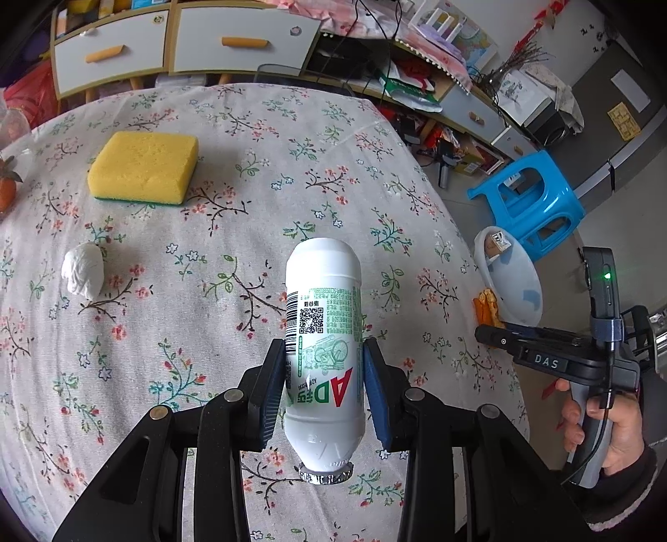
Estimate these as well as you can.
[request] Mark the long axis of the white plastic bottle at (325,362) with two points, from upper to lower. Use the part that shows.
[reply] (324,238) and (326,483)
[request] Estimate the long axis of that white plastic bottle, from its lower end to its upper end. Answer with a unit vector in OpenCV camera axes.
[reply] (-0.02, -0.92, 0.40)
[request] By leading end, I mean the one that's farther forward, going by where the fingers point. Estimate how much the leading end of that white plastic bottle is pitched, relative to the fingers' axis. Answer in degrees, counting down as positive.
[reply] -54
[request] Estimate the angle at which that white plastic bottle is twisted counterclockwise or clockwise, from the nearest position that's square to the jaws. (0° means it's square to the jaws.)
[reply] counterclockwise by 1 degree
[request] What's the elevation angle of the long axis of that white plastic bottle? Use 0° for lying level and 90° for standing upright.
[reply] 3 degrees
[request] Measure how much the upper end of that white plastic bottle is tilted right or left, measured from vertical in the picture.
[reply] 0 degrees
